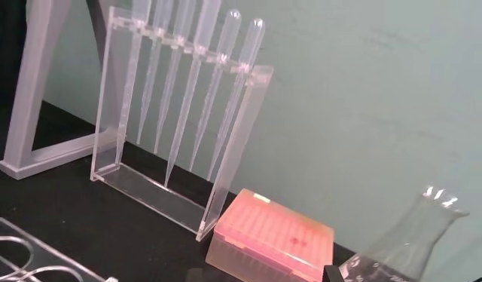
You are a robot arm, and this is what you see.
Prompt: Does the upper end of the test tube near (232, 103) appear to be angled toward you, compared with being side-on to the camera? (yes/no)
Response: yes

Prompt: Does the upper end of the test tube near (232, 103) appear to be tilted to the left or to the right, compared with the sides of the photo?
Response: right

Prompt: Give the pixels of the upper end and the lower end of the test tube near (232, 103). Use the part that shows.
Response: (261, 19) and (207, 179)

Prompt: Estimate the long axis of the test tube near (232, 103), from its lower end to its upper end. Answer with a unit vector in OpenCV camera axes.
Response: [0.32, -0.86, -0.40]

